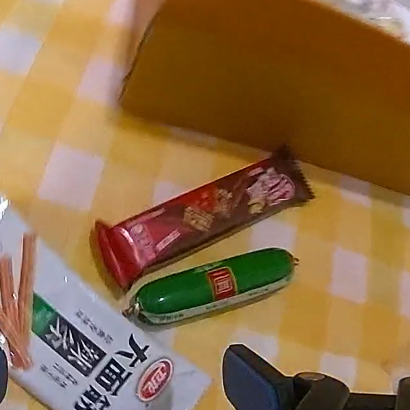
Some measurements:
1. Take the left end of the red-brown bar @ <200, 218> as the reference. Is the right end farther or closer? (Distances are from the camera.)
Farther
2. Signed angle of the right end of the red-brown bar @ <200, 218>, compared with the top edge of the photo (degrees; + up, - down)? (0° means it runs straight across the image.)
26
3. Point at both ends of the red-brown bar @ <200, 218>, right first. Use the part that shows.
<302, 168> and <99, 268>
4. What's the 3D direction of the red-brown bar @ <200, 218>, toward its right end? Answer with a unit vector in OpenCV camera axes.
[0.79, -0.38, 0.49]
